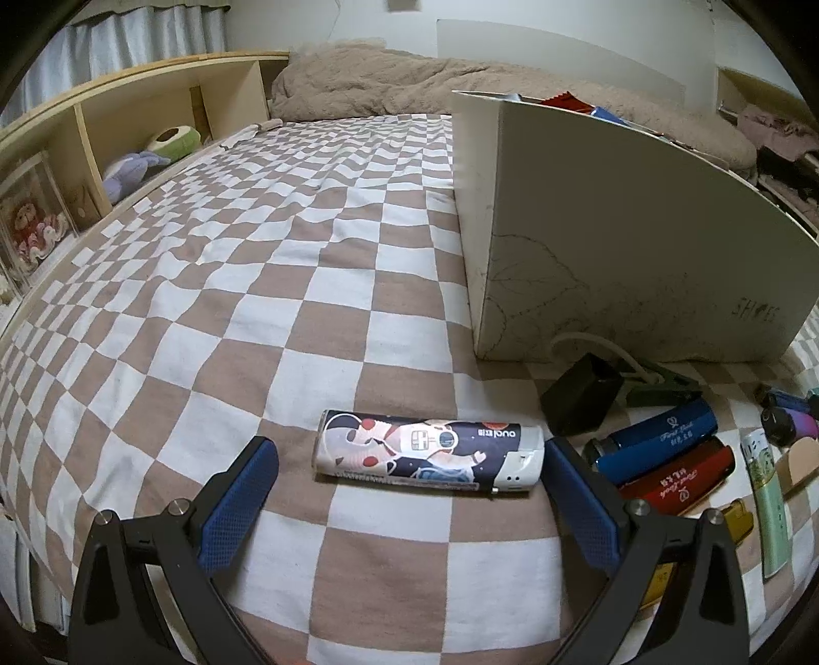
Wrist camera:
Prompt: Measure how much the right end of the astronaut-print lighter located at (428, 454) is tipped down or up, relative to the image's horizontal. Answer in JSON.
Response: {"direction": "down", "degrees": 5}

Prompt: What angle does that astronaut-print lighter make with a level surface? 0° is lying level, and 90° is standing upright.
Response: 1°

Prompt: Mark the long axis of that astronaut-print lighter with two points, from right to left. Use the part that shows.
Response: (543, 460) and (315, 439)

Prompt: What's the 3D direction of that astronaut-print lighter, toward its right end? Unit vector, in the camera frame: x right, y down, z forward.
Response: [0.99, 0.09, -0.06]

